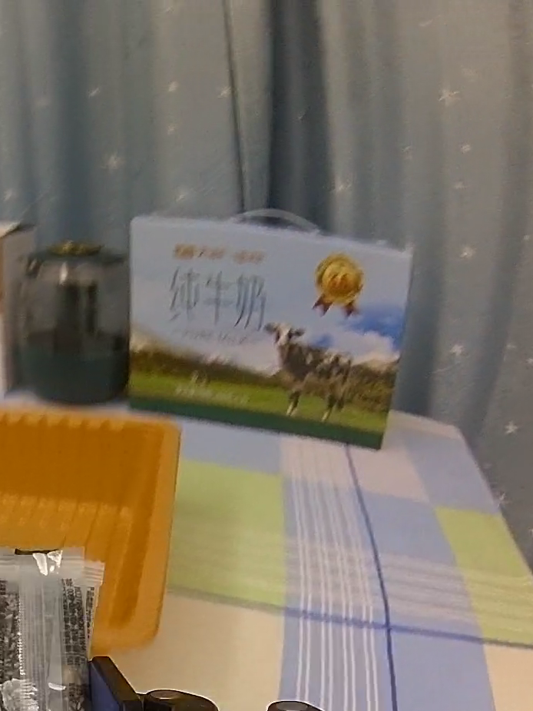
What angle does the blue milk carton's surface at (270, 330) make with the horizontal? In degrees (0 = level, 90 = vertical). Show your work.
Normal (right, down, forward): (0.00, 0.24, -0.97)
Up: (0.14, -0.95, -0.29)
Result: 87°.
